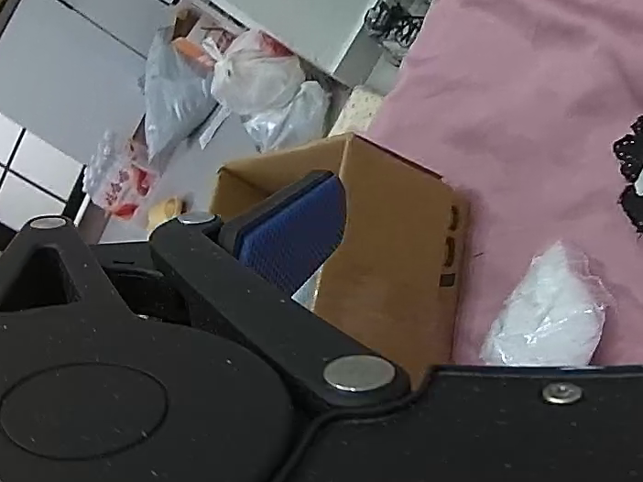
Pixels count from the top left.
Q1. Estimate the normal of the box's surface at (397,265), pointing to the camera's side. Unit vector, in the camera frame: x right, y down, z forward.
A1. (0.52, -0.08, -0.85)

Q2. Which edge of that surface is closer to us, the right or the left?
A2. left

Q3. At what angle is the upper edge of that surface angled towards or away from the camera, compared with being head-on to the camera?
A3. away by 5 degrees

